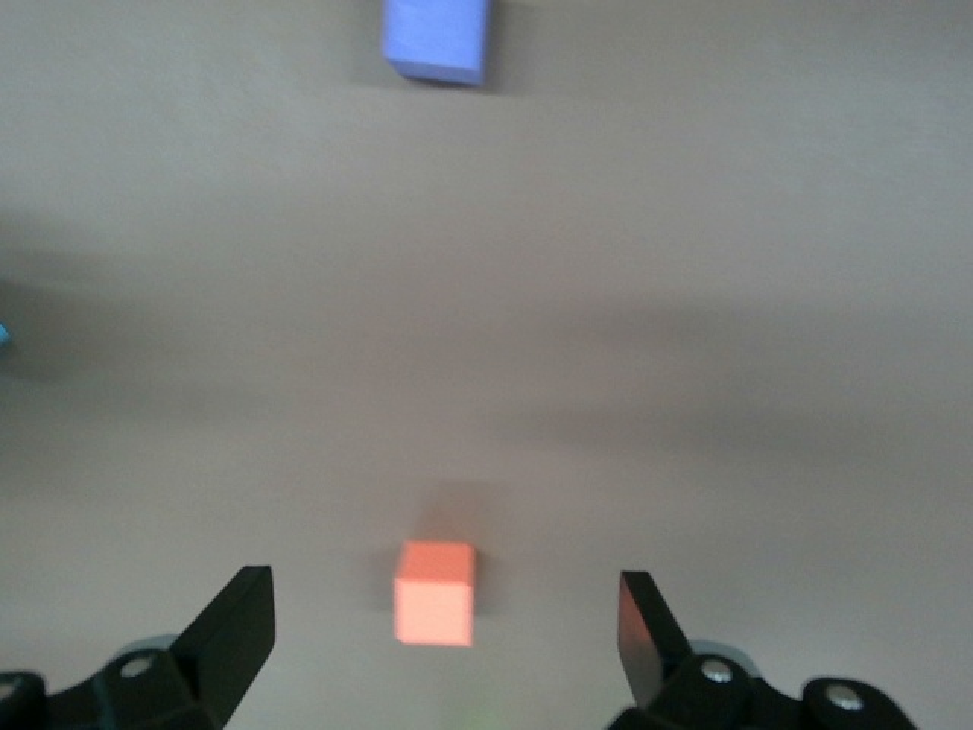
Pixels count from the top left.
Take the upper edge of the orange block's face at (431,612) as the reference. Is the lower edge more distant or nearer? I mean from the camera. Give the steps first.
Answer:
Normal (right, down, forward): (0.01, 0.25, -0.97)
Result: More distant.
